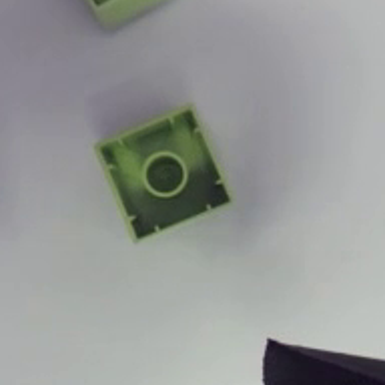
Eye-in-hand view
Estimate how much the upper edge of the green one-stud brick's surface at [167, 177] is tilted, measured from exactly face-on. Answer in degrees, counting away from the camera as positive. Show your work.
Normal (right, down, forward): x=-0.02, y=-0.17, z=-0.99
Result: 11
